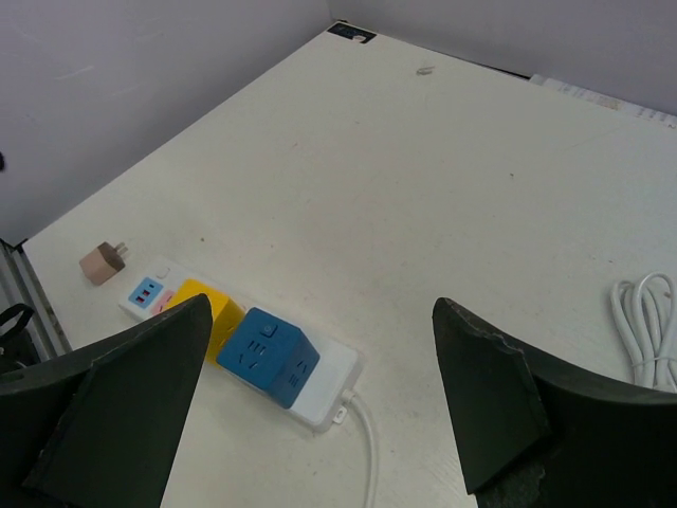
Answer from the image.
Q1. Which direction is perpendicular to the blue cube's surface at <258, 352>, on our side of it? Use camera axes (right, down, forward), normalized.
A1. x=-0.22, y=-0.57, z=-0.79

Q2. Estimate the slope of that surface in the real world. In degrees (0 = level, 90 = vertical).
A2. 0 deg

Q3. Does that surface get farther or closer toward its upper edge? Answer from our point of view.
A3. farther

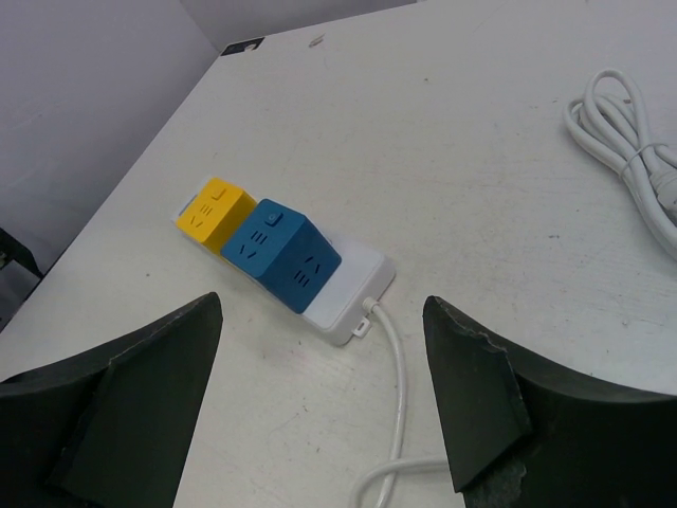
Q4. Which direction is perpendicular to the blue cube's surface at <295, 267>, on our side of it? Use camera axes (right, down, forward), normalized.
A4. x=0.66, y=0.34, z=-0.67

